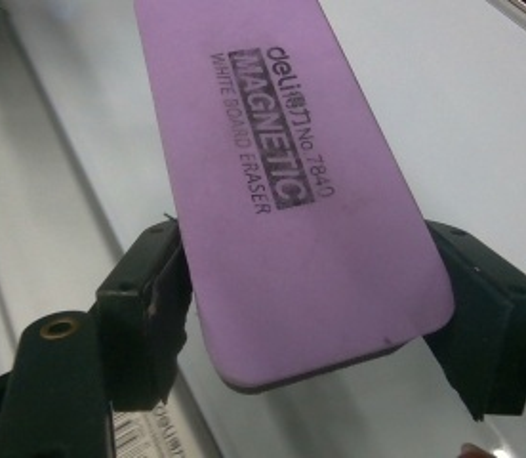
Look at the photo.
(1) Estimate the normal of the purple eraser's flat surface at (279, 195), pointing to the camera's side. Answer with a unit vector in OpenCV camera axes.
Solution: x=0.04, y=-0.31, z=-0.95
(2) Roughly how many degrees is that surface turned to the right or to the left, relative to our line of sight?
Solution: 5 deg right
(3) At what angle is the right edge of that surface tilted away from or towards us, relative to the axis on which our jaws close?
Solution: 1 deg away
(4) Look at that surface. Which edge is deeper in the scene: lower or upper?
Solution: upper
